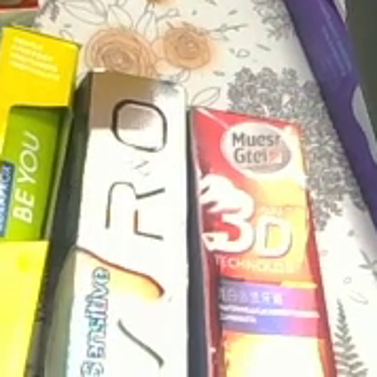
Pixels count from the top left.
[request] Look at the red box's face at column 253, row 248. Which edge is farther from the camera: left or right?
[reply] the right edge
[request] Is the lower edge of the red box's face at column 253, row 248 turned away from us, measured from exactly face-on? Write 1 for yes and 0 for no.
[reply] 0
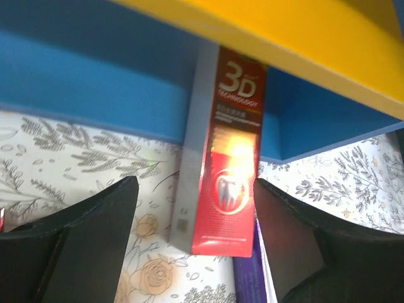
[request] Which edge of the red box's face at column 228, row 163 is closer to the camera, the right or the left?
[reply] the left edge
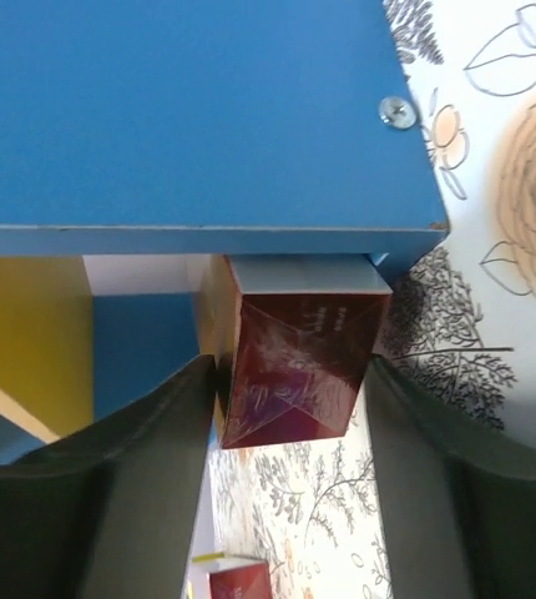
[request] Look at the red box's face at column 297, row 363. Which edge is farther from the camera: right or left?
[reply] the right edge
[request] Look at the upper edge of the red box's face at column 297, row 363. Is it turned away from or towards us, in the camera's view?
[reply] towards us
